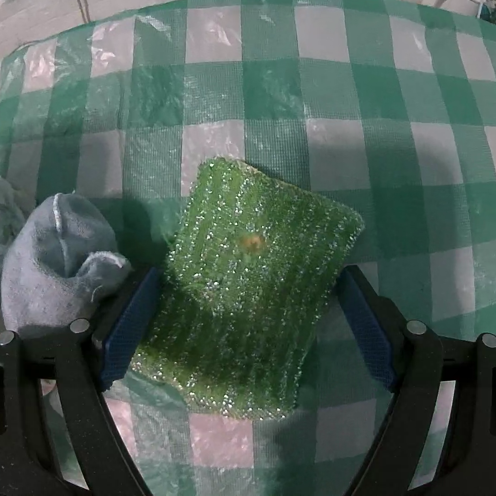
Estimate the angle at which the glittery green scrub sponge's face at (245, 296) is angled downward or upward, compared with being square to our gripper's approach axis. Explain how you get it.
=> Normal (right, down, forward): x=0.00, y=-0.04, z=-1.00
Fingers: x=0.00, y=-0.43, z=0.90
Result: 27 degrees upward.
